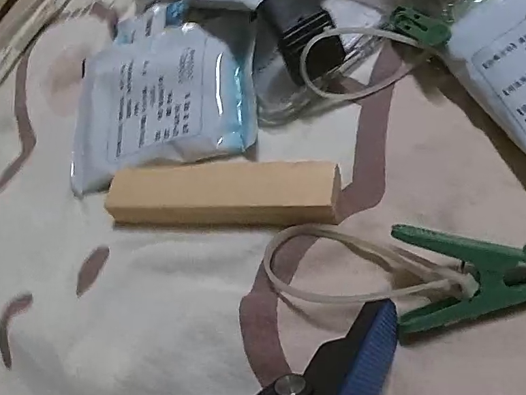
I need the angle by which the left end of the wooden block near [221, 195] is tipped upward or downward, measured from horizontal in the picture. 1 deg down
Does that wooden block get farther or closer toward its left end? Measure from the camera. Farther
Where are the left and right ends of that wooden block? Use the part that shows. [105, 197] and [340, 193]
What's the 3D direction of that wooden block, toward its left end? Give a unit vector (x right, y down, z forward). (-0.92, 0.01, 0.40)
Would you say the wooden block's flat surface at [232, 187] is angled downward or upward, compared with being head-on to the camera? Up
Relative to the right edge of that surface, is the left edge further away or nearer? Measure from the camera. Further away
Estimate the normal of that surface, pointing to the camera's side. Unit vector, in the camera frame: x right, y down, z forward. (-0.35, -0.48, -0.80)
